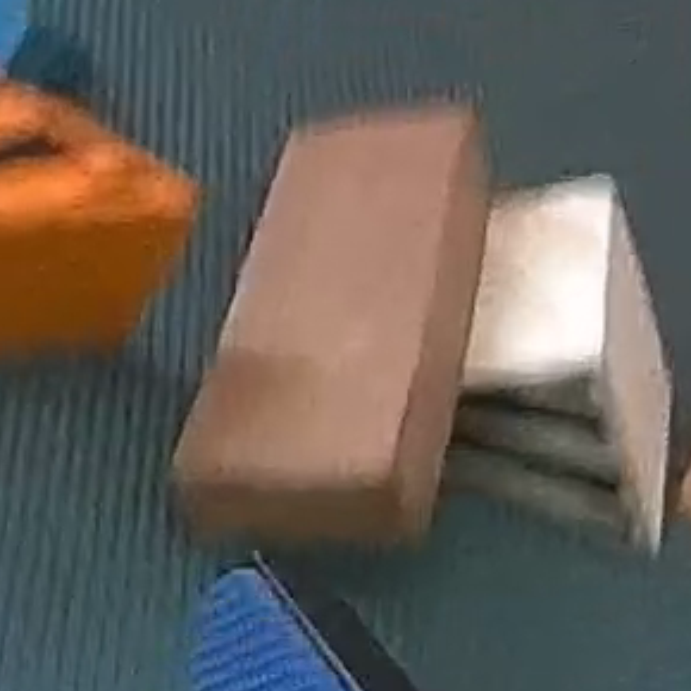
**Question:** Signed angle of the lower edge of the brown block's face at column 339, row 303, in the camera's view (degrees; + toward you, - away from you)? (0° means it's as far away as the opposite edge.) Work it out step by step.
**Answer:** Normal (right, down, forward): x=-0.25, y=-0.66, z=-0.71
Result: 45

